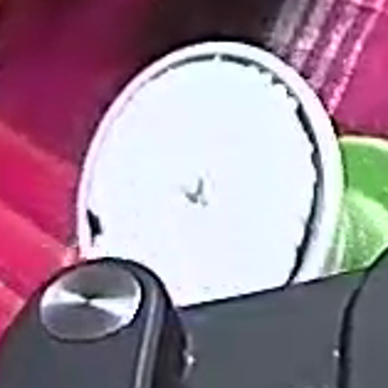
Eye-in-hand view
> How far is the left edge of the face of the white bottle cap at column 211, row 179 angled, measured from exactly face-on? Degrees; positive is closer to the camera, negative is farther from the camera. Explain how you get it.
Normal (right, down, forward): x=-0.59, y=-0.30, z=-0.75
Result: -38
